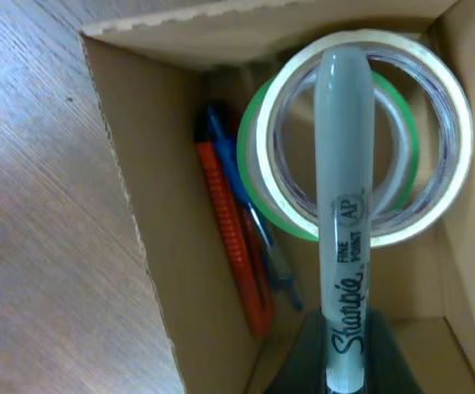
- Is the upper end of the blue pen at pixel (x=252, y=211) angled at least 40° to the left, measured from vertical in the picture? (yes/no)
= No.
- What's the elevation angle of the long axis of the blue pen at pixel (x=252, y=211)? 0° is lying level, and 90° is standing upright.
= 19°.
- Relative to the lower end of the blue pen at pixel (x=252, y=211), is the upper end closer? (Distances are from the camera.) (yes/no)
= Yes.
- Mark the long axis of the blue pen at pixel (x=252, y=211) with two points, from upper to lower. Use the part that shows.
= (x=204, y=107) and (x=298, y=311)
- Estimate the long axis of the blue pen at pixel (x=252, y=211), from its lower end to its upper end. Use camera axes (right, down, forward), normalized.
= (-0.38, -0.82, -0.44)
